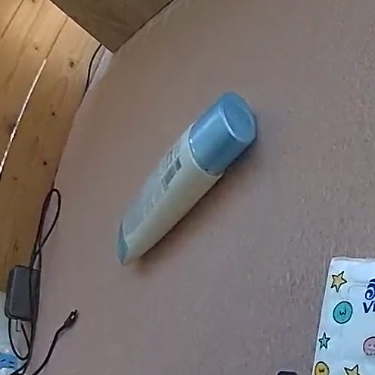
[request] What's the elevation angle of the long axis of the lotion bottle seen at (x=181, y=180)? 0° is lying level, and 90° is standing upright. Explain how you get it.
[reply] Ends: upper (x=250, y=104); lower (x=118, y=260)
Axis, lower to upper (right, down, forward): (0.53, -0.59, -0.61)
Up: (-0.82, -0.33, -0.48)
Result: 3°.
